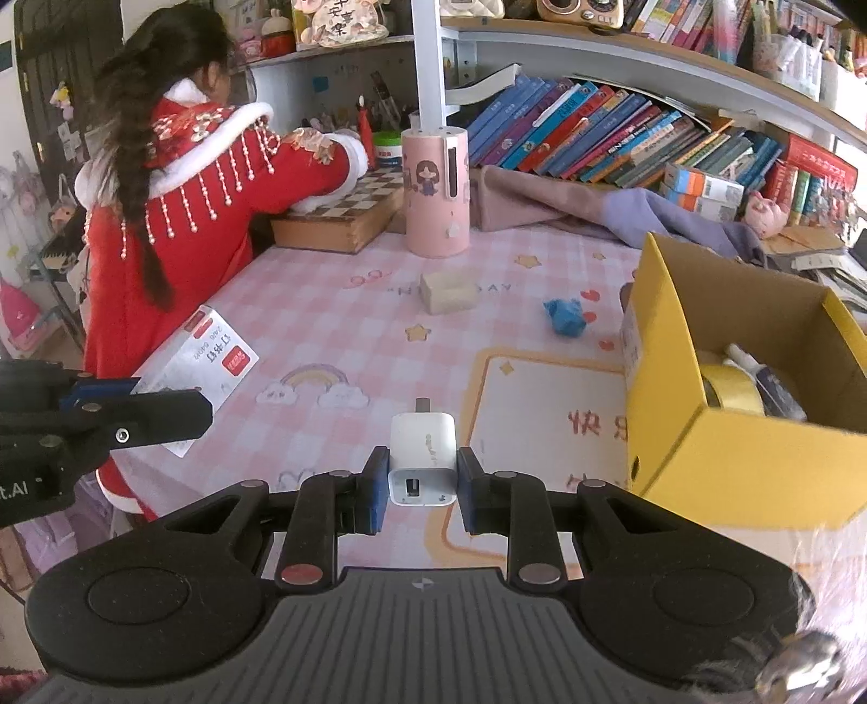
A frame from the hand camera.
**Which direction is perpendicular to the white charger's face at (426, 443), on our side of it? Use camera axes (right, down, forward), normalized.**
[0.02, -0.79, -0.62]

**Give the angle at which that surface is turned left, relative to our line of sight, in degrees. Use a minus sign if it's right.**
-1

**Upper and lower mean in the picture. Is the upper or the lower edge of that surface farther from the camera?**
Upper.

